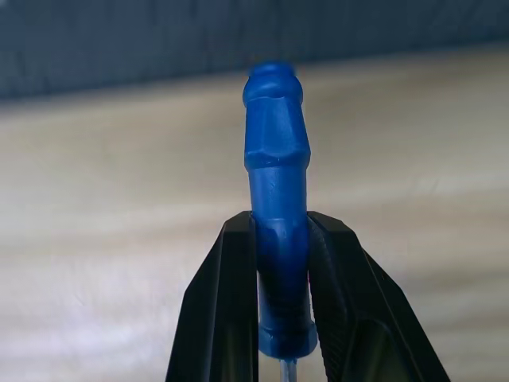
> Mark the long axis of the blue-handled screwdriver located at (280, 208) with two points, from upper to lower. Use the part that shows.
(273, 63) and (286, 359)
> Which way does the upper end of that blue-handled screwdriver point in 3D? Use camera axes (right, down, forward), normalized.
x=-0.04, y=-0.99, z=0.10
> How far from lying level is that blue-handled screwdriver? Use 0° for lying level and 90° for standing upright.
17 degrees
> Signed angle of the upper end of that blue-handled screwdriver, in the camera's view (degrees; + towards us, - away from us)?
-3
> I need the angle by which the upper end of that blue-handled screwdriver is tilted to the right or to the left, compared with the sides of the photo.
3 degrees left
